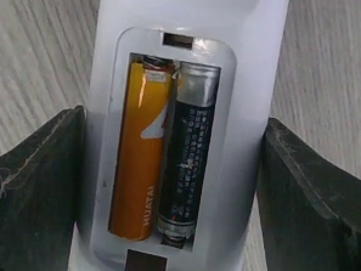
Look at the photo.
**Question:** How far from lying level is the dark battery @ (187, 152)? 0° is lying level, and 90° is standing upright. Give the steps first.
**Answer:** Ends: lower (172, 245); upper (200, 64)
Axis, upper to lower (right, down, forward): [-0.15, 0.94, 0.30]
Up: [0.18, 0.57, -0.81]
Result: 16°

